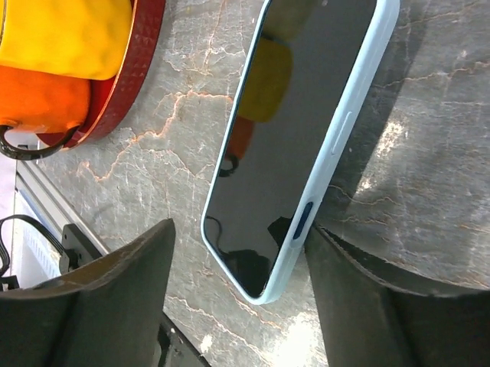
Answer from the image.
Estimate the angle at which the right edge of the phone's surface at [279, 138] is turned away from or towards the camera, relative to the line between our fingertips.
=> towards by 52°
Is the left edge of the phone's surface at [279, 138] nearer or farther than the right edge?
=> farther
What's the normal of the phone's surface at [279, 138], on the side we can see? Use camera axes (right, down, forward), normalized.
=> (-0.78, -0.03, -0.62)
